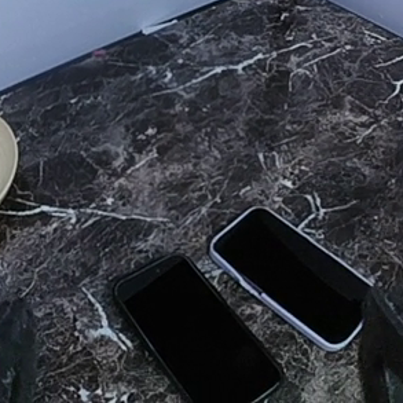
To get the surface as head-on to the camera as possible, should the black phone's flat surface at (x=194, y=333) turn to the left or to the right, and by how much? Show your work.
Normal (right, down, forward): [0.08, -0.59, -0.81]
Result: Turn it to the left by 4 degrees.
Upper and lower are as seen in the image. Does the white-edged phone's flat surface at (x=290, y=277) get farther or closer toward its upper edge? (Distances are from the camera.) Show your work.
Normal (right, down, forward): [0.04, -0.60, -0.80]
Result: Farther.
